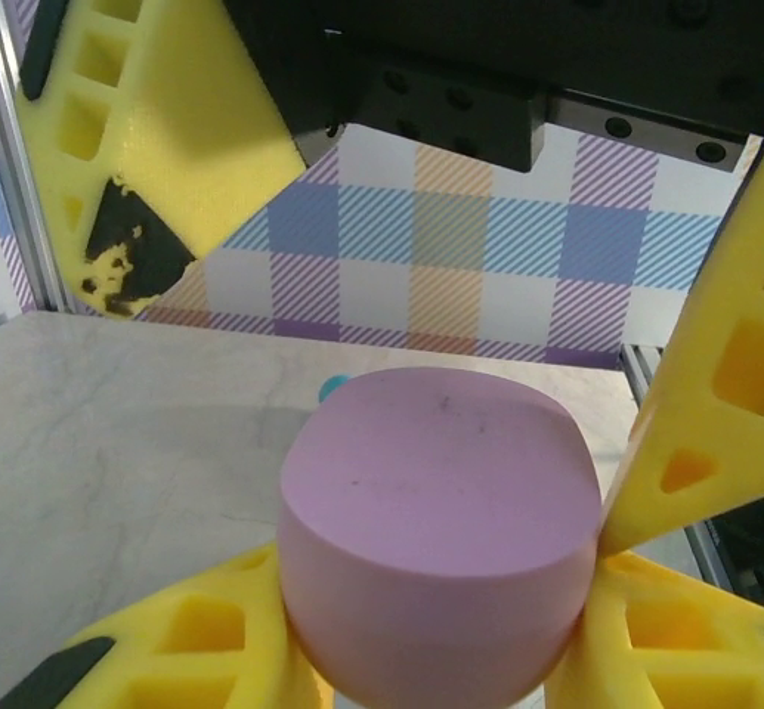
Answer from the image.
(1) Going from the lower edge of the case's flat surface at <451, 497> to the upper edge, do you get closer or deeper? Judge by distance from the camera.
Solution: deeper
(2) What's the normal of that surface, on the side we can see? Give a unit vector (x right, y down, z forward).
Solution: [0.03, -0.90, -0.44]
